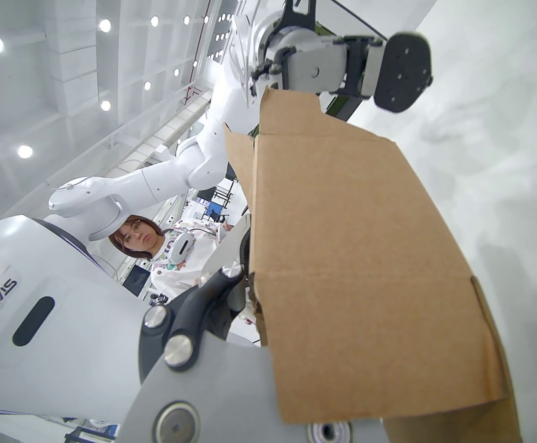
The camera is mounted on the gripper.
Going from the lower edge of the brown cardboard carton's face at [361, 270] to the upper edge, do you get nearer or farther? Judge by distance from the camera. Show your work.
Normal (right, down, forward): (0.04, -0.55, -0.83)
Result: Farther.
